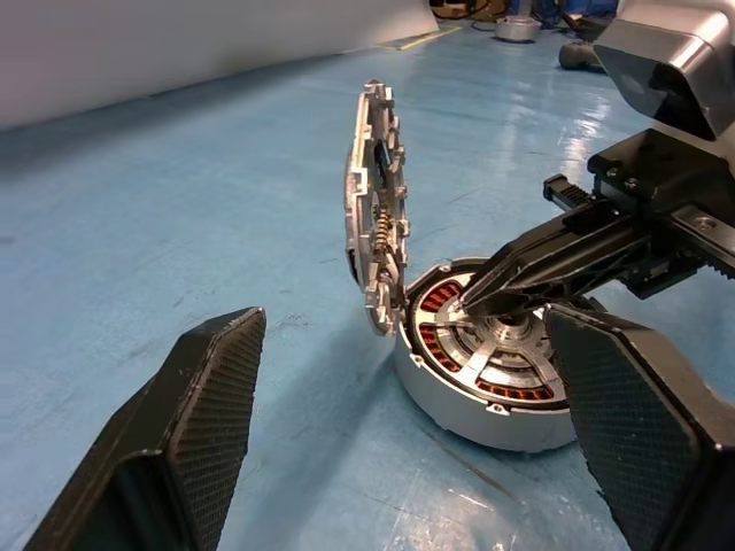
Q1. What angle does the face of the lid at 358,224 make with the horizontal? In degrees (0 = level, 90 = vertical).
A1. 79 degrees.

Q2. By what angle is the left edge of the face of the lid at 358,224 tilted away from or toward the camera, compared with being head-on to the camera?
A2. 76 degrees toward.

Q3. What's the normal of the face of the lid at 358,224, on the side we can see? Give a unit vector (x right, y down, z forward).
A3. [0.97, -0.03, -0.22]

